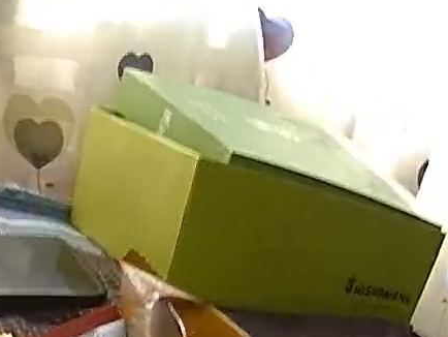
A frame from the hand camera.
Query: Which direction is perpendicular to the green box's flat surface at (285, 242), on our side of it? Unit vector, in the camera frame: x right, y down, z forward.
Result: (0.57, 0.27, -0.77)
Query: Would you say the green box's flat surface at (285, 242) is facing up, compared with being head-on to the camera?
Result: No.
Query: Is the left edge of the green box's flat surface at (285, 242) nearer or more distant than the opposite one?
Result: Nearer.
